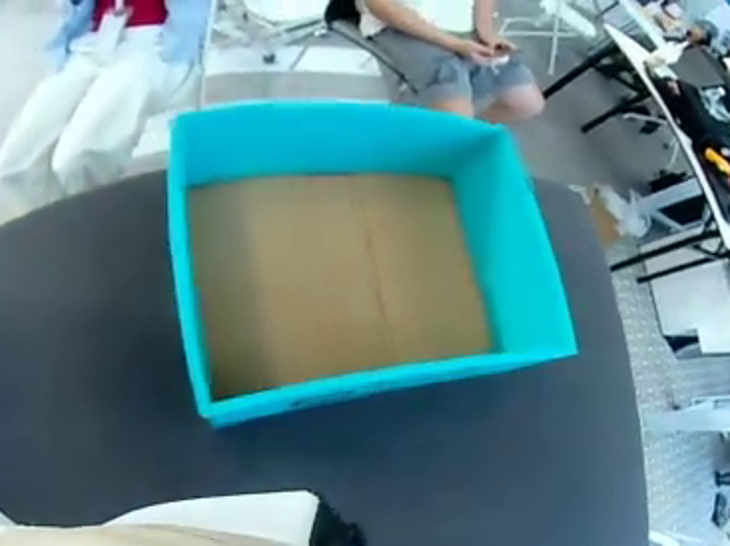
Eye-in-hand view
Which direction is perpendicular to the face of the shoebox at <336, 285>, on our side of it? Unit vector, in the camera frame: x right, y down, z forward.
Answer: [0.32, -0.38, -0.87]
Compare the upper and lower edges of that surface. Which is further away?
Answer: upper
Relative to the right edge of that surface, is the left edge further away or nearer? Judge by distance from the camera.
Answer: nearer
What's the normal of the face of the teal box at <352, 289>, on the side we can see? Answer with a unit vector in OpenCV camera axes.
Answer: [0.32, -0.38, -0.87]
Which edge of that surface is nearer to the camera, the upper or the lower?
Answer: lower
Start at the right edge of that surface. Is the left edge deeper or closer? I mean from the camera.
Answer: closer
